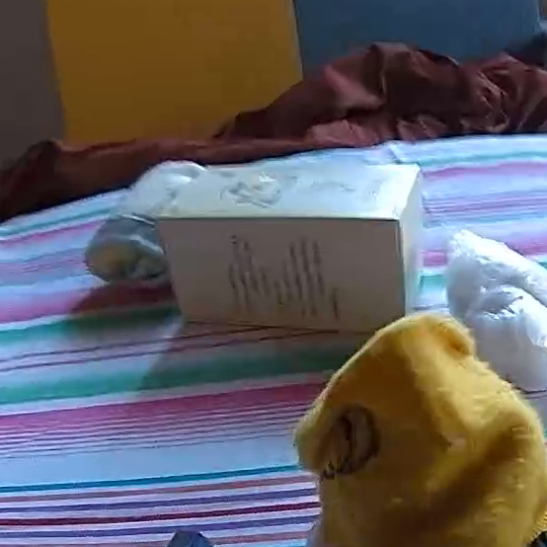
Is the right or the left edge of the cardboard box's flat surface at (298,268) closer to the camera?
The right edge

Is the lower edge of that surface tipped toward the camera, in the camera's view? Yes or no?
No

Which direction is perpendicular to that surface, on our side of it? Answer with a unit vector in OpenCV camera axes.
[-0.34, 0.48, -0.81]

